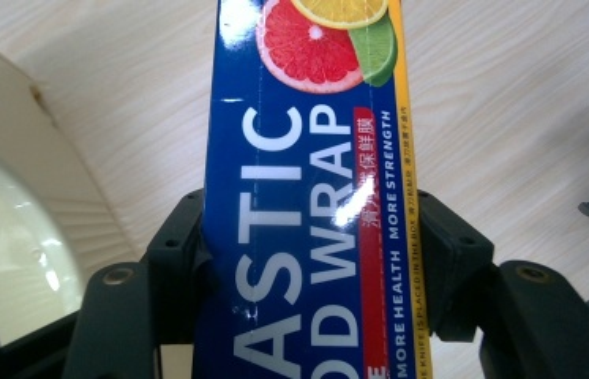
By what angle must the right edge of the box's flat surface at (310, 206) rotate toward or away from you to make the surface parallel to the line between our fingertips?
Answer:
0 degrees
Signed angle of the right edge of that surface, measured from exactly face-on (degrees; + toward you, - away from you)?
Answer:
-6
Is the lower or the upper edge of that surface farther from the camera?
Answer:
upper
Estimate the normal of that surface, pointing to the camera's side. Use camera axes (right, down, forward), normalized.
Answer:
x=0.06, y=-0.26, z=-0.97
